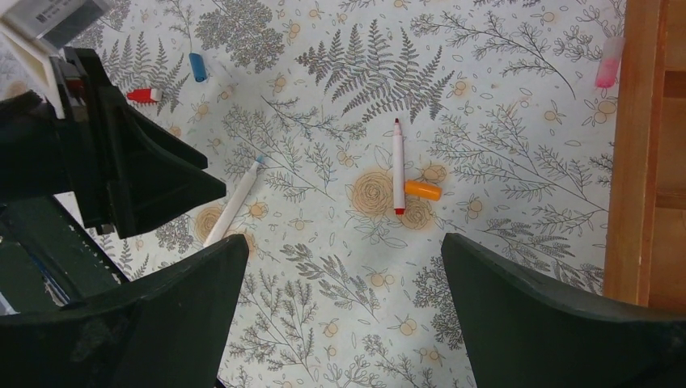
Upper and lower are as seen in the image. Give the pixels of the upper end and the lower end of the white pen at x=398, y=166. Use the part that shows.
x=397, y=118 and x=399, y=214
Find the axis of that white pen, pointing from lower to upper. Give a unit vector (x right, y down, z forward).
x=0.01, y=-0.98, z=0.19
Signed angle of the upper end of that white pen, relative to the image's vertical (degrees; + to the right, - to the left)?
-1
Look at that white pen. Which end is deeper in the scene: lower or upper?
Upper
